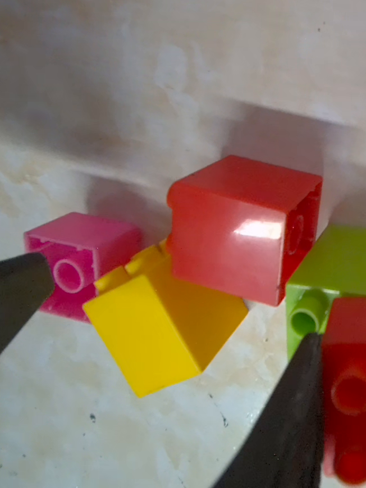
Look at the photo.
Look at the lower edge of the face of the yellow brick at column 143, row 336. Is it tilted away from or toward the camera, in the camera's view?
Away from the camera
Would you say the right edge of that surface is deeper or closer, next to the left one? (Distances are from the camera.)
Closer
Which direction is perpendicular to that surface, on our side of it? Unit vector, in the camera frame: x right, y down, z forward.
x=-0.58, y=0.41, z=-0.70
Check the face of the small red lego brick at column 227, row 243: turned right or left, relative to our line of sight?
Left
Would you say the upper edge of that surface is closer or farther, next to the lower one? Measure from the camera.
Closer
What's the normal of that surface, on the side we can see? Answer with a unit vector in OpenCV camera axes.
x=-0.59, y=0.41, z=-0.70
